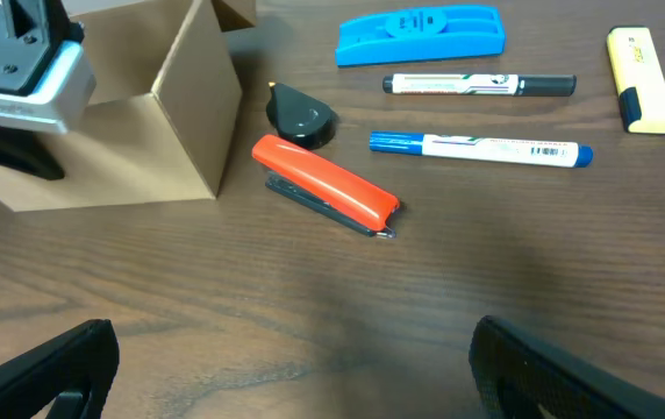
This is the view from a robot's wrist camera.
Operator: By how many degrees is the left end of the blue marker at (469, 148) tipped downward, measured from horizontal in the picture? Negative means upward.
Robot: -4
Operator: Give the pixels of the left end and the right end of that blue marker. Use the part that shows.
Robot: (370, 140) and (592, 157)
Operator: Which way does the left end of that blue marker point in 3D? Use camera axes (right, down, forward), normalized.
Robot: (-0.96, -0.14, 0.25)
